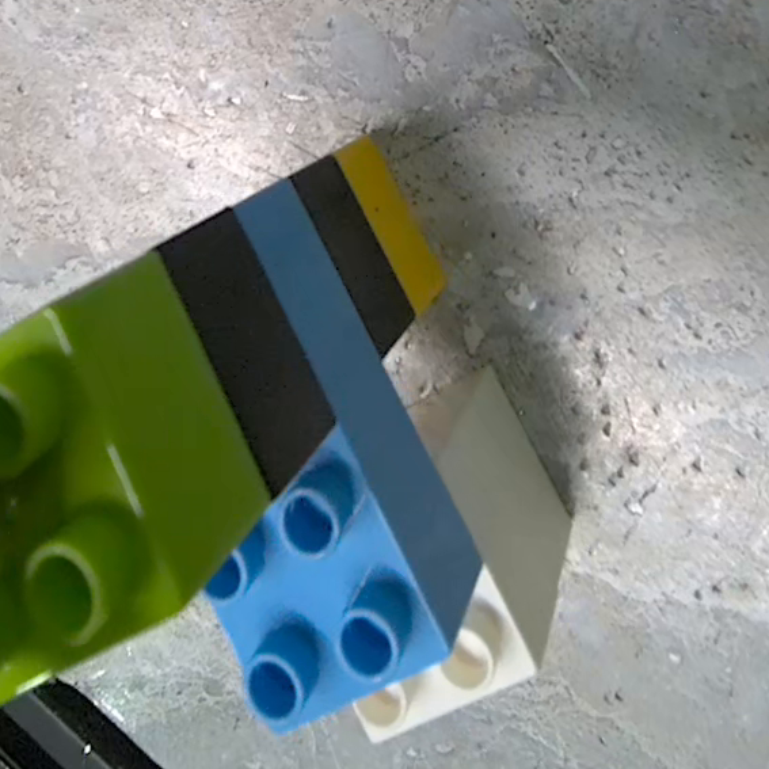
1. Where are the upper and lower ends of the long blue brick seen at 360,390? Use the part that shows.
264,190 and 471,624
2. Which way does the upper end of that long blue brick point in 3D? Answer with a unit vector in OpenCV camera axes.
(-0.49, -0.87, -0.09)
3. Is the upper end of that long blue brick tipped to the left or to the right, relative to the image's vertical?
left
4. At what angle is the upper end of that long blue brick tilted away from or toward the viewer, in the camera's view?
toward by 5 deg
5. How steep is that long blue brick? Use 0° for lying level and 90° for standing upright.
8 deg
